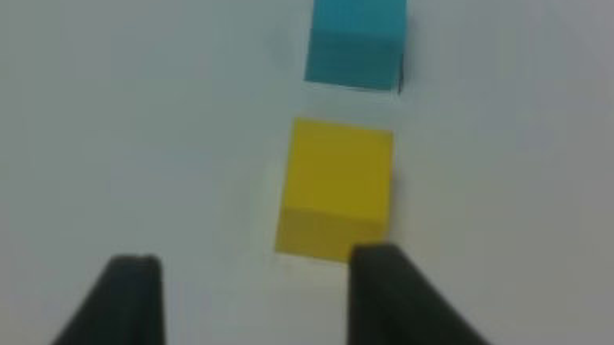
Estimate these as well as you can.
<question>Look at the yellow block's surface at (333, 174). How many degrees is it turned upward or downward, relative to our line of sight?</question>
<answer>up by 30 deg</answer>
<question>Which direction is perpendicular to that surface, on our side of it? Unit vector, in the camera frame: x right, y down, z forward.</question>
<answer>[0.08, -0.50, -0.86]</answer>
